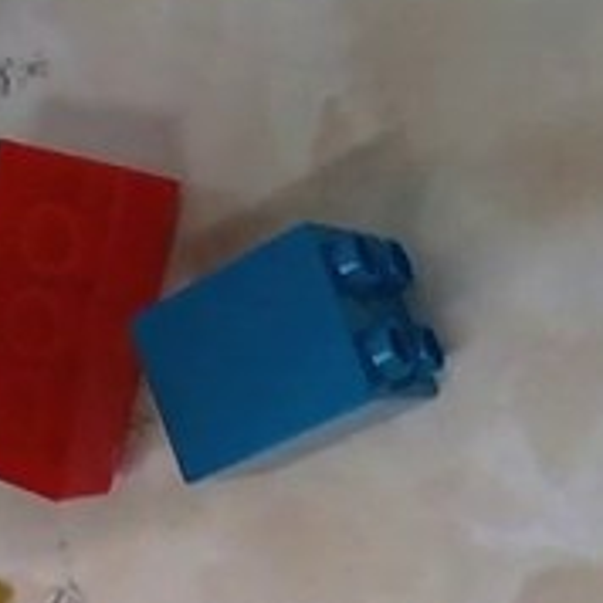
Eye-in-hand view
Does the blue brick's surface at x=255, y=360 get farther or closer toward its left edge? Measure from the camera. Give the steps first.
Normal (right, down, forward): x=-0.43, y=-0.04, z=-0.90
Result: farther
